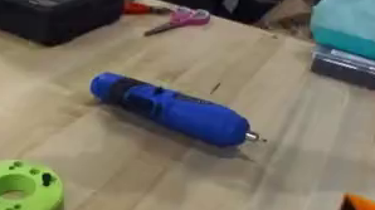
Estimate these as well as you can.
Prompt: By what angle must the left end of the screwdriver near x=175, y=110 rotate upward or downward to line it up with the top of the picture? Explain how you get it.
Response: Ends: left x=92, y=80; right x=260, y=140
Result: turn it 20° down

